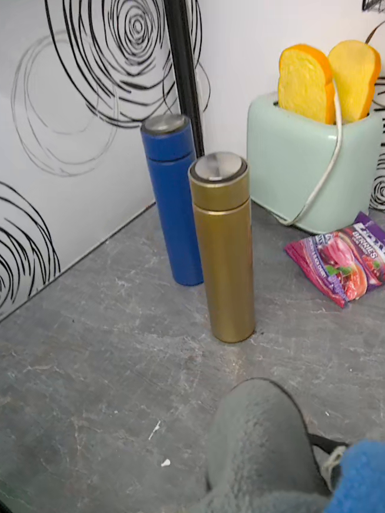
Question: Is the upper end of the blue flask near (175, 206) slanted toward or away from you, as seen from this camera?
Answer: Toward me.

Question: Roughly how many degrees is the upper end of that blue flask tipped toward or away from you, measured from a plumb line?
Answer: 0°.

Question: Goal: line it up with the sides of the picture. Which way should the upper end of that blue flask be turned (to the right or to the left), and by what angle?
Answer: Turn it 9° to the right.

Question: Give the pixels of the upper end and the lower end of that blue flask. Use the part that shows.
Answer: (160, 115) and (188, 286)

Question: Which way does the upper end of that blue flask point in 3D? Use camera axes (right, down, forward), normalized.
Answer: [-0.12, -0.79, -0.60]

